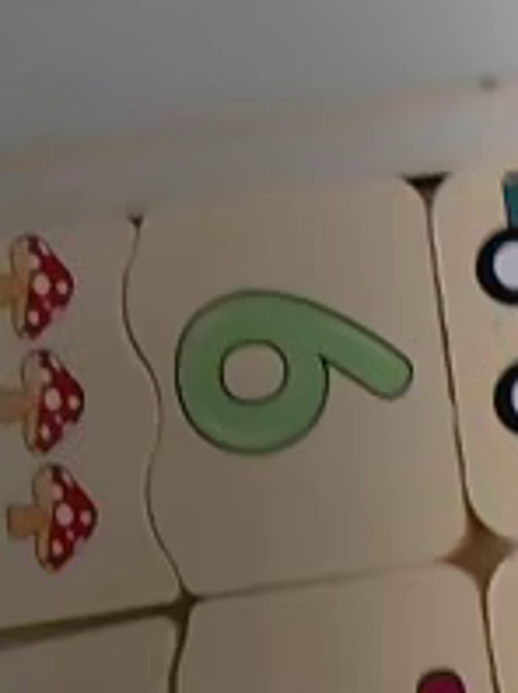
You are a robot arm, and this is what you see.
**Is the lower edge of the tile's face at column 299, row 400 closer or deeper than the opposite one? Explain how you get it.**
Normal (right, down, forward): (-0.36, -0.27, -0.89)
Result: closer

